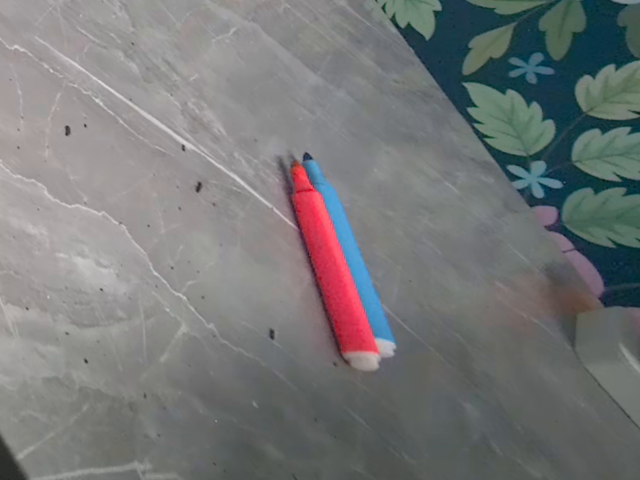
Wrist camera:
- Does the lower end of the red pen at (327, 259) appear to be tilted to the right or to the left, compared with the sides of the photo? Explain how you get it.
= Ends: lower (367, 371); upper (293, 161)
Result: To the right.
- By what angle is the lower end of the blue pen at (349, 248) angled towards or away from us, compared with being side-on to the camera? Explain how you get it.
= Ends: lower (393, 357); upper (311, 153)
Axis, upper to lower (right, down, forward): x=0.20, y=0.87, z=-0.45
Result: 26° towards us.
